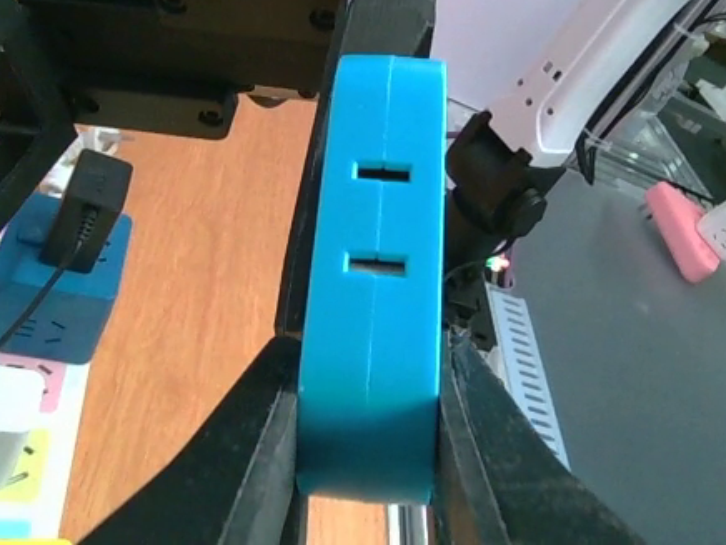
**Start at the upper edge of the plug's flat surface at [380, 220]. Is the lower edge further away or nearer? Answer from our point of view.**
Nearer

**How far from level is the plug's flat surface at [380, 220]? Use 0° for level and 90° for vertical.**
37°

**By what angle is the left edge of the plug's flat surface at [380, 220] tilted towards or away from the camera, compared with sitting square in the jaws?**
0°

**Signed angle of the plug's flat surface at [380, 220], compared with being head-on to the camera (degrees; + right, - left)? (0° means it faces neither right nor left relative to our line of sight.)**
2

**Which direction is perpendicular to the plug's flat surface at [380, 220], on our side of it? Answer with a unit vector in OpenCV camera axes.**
x=0.00, y=-0.28, z=-0.96

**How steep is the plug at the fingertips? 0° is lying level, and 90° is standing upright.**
28°

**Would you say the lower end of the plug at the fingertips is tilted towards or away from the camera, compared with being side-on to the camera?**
Towards the camera

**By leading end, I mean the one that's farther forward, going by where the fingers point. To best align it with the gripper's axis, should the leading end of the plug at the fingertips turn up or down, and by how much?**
Turn it down by 38°

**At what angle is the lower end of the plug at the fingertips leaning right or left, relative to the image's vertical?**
Left by 5°

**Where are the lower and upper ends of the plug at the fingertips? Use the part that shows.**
[358, 500] and [394, 56]

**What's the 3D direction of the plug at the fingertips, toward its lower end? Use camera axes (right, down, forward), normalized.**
x=-0.09, y=0.96, z=-0.25

